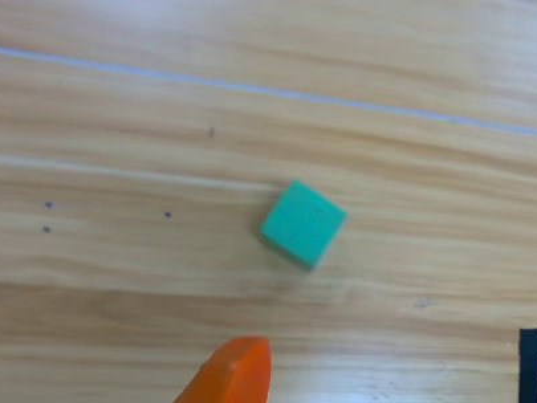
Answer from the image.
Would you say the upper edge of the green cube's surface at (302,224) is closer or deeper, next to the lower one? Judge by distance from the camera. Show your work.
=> Normal (right, down, forward): x=-0.01, y=-0.24, z=-0.97
Result: Deeper
